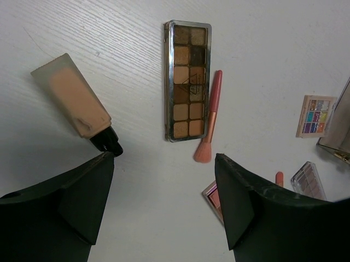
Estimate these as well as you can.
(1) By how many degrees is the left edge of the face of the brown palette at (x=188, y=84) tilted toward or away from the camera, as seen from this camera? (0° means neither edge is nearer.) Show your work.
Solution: Normal (right, down, forward): (0.44, 0.23, -0.87)
Result: 30° toward
